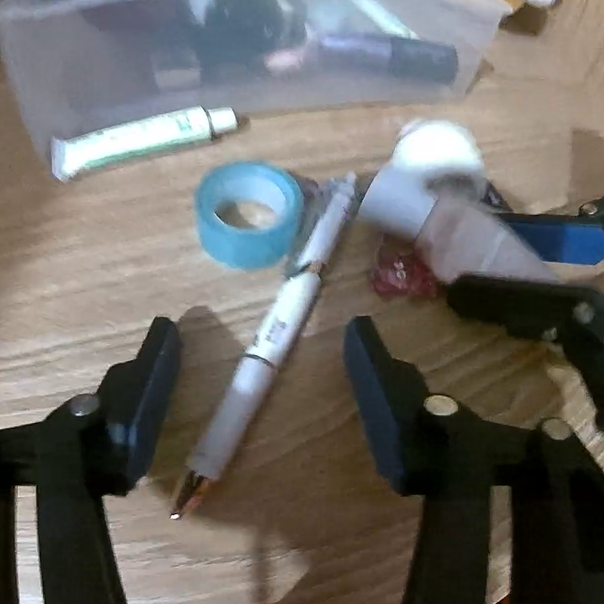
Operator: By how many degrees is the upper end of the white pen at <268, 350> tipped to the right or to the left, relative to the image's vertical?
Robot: 28 deg right.
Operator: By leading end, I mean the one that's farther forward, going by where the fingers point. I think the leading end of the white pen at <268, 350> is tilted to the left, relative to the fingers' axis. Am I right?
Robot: No.
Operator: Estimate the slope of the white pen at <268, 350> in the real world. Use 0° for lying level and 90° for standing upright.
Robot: 1 deg.
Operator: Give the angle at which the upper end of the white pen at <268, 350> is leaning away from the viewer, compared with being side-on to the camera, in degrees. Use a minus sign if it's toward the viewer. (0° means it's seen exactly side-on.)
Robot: 24
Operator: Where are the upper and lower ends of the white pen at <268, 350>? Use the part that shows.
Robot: <354, 174> and <174, 519>
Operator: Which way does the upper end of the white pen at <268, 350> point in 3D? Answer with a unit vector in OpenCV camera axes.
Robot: (0.39, -0.80, 0.46)
